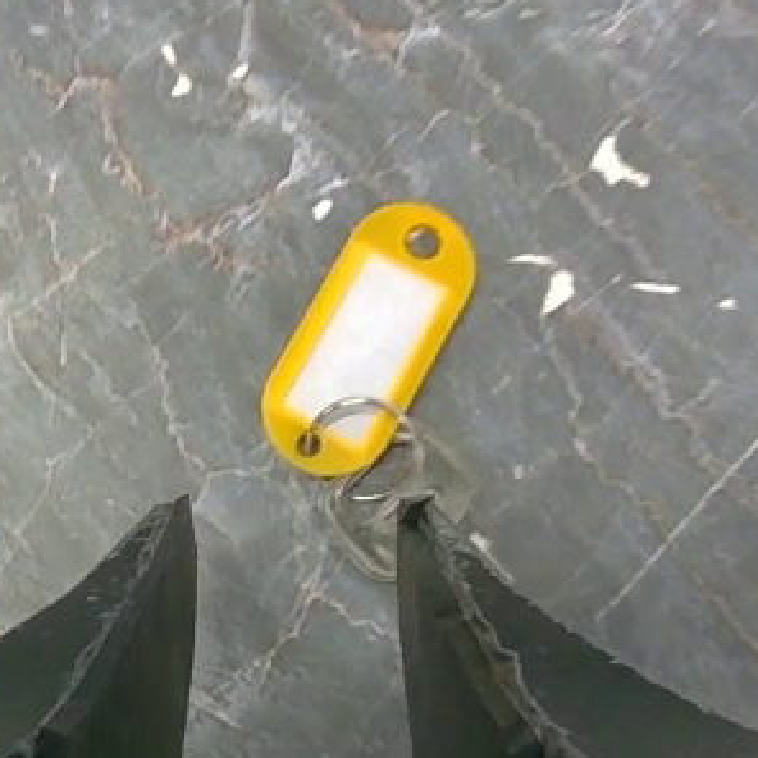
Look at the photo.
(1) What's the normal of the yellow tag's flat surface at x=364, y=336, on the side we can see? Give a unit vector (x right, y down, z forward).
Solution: (0.16, -0.14, -0.98)
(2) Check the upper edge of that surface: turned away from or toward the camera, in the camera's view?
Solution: Away.
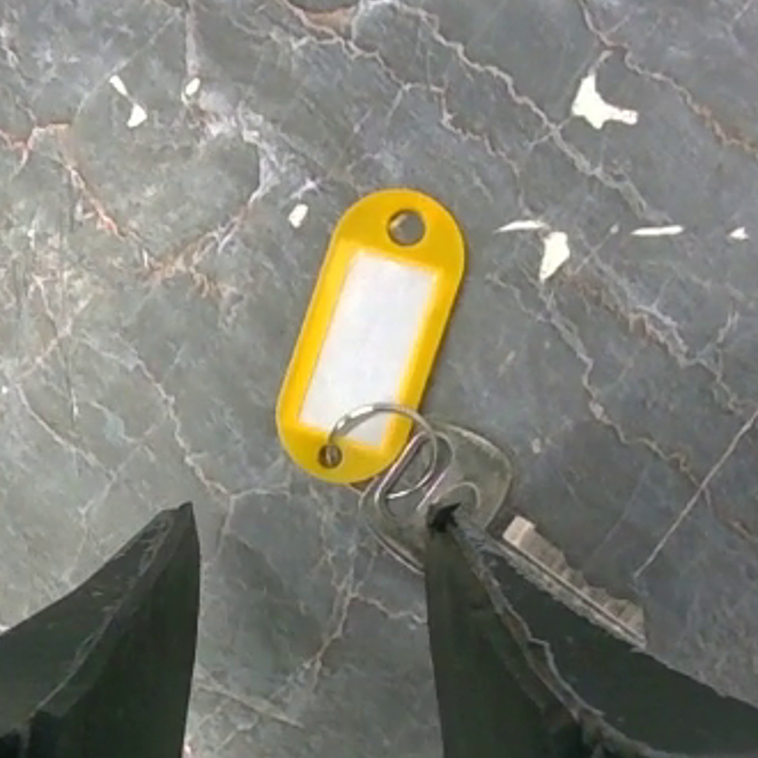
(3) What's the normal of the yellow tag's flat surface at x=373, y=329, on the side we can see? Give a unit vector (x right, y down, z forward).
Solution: (0.02, -0.01, -1.00)
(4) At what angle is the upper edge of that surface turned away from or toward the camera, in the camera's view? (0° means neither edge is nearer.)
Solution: 3° away.
